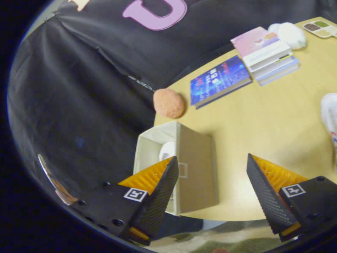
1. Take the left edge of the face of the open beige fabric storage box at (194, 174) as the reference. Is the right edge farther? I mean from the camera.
yep
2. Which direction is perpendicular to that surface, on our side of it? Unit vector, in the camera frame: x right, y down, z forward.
x=0.68, y=-0.25, z=-0.69
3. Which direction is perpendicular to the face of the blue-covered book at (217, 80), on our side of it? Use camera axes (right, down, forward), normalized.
x=-0.75, y=-0.35, z=-0.56
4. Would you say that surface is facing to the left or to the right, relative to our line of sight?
left
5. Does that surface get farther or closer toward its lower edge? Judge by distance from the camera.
closer
